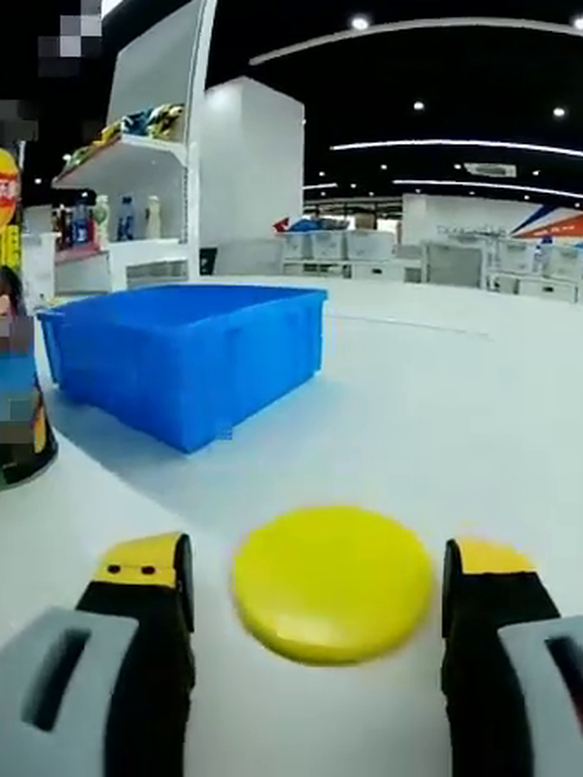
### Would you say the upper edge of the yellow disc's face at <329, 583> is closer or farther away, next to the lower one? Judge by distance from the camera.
Farther away

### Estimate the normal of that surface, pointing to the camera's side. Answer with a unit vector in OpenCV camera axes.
(-0.01, -0.91, -0.41)

